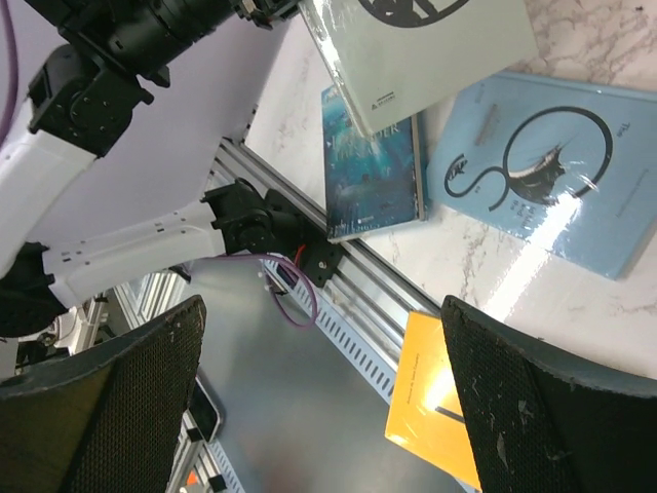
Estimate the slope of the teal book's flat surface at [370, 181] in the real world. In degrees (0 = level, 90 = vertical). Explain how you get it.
Normal (right, down, forward): x=-0.74, y=-0.07, z=-0.67
Up: x=-0.72, y=-0.07, z=-0.69
Result: 2°.
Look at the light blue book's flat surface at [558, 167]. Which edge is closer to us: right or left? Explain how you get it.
Normal (right, down, forward): x=-0.70, y=-0.07, z=-0.71
Result: Right.
